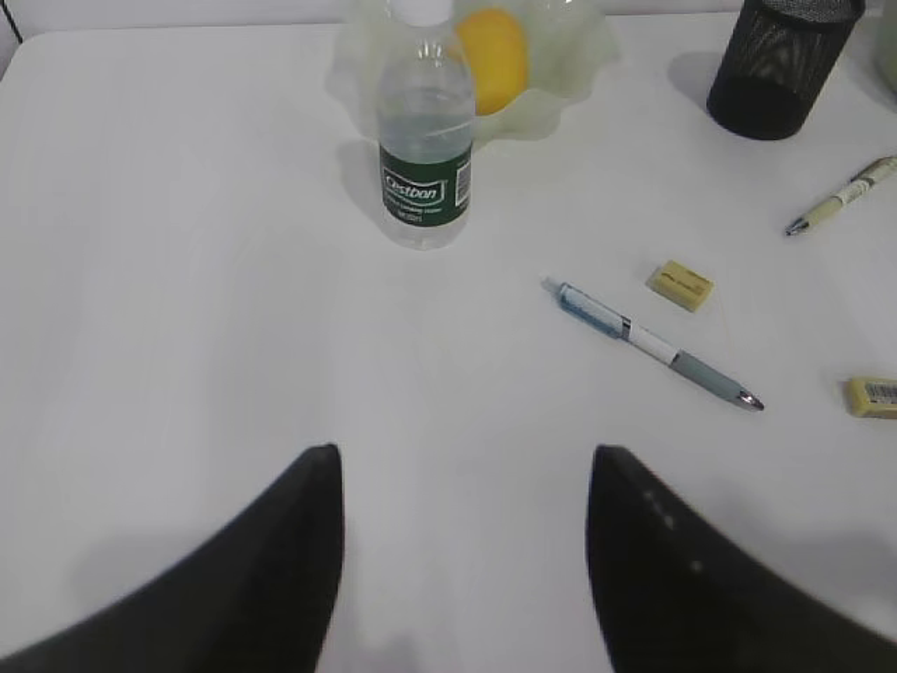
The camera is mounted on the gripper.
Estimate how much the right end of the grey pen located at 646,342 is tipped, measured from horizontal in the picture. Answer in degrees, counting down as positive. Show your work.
Ends: right 762,409; left 542,281
Result: 30

